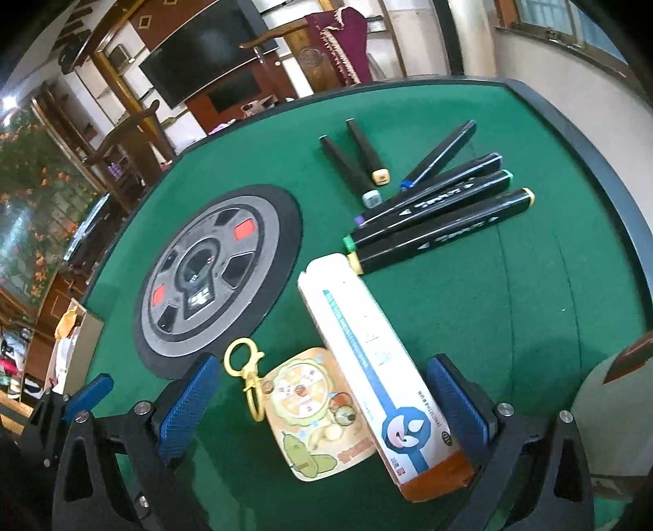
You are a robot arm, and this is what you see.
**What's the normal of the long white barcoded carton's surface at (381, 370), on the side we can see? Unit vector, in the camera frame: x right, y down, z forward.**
[-0.34, -0.57, -0.75]

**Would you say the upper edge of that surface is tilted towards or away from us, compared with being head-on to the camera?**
away from us

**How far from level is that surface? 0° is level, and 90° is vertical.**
1 degree

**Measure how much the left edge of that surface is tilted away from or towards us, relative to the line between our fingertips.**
21 degrees away from us

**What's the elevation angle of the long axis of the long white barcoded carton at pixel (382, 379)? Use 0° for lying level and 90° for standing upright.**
1 degree

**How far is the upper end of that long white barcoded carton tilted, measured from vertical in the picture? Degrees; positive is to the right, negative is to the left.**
-28

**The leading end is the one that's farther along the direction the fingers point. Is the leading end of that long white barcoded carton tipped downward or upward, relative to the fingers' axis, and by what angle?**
33 degrees upward

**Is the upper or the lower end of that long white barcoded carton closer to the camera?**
the lower end

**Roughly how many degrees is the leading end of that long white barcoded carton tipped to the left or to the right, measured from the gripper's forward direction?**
24 degrees to the left

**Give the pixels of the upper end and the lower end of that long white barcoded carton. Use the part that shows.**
(318, 257) and (443, 497)

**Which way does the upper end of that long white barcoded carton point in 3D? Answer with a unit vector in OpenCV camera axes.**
[-0.36, -0.65, 0.67]

